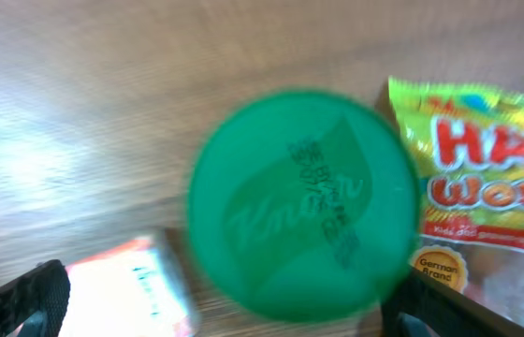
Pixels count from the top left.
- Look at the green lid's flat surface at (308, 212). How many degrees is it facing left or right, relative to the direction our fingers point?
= 5° left
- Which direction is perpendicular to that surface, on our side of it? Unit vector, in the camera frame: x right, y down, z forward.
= x=0.05, y=-0.09, z=-1.00
